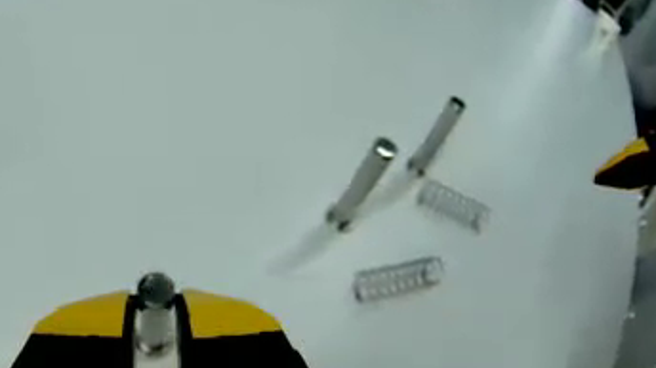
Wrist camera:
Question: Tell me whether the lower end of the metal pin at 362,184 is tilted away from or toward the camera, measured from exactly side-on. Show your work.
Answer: Ends: lower 333,226; upper 389,141
Axis, upper to lower (right, down, forward): x=-0.36, y=0.61, z=0.70
Result: away from the camera

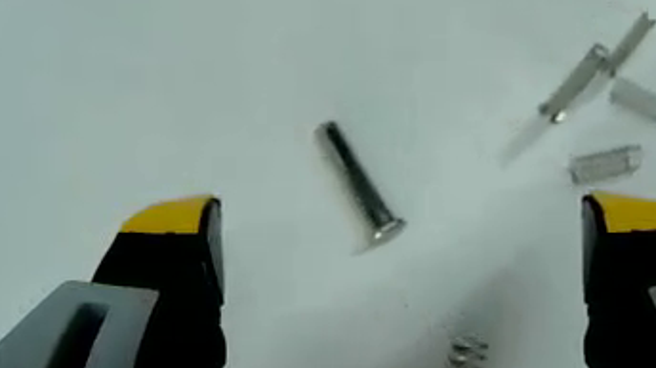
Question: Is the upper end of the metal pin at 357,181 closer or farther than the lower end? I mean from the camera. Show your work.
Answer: Ends: upper 325,122; lower 391,238
Axis, lower to upper (right, down, forward): x=-0.44, y=-0.86, z=0.27
Result: farther

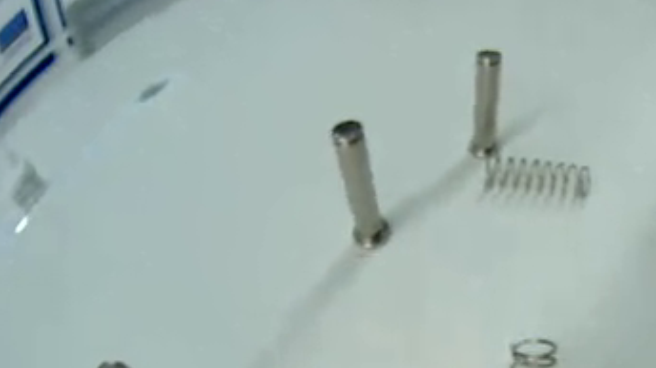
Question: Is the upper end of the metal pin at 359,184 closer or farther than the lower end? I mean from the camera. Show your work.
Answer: Ends: upper 345,121; lower 375,247
Axis, lower to upper (right, down, forward): x=-0.25, y=-0.73, z=-0.64
Result: closer

